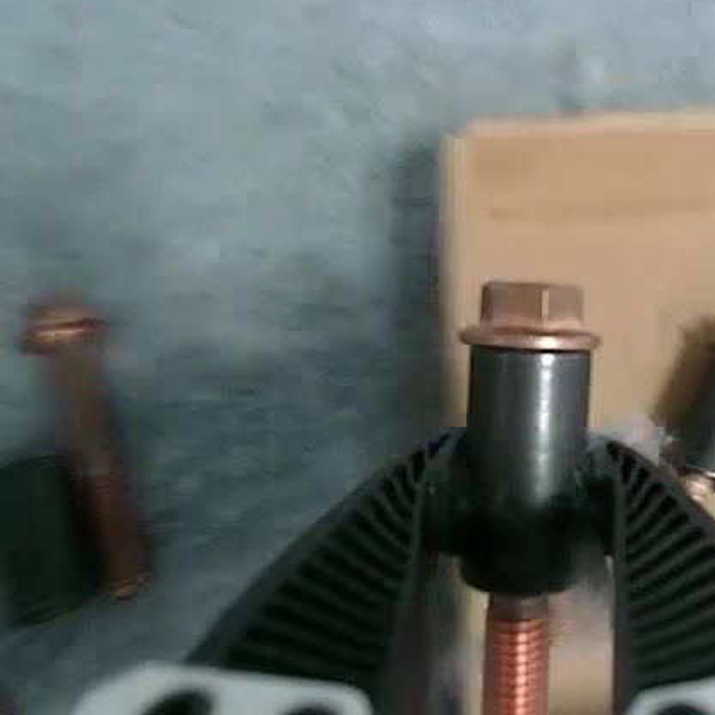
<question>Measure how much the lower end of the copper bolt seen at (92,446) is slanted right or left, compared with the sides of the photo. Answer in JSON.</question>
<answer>{"direction": "right", "degrees": 14}</answer>
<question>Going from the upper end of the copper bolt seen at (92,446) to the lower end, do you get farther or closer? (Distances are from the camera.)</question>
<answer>Closer.</answer>
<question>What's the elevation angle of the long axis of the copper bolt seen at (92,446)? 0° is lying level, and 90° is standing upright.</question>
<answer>3°.</answer>
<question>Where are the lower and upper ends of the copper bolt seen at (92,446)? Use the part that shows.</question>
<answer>(129,595) and (57,299)</answer>
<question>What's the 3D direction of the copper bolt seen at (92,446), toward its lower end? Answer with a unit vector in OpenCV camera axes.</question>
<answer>(0.32, 0.89, -0.33)</answer>
